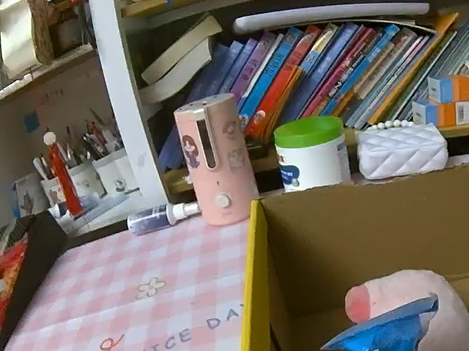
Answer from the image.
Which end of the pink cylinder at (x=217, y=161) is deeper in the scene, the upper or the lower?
the lower end
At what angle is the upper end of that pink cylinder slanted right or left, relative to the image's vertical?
left by 14°
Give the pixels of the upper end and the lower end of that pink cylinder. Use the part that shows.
(x=203, y=98) and (x=234, y=223)
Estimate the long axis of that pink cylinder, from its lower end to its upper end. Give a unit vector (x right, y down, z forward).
x=-0.24, y=-0.92, z=-0.32
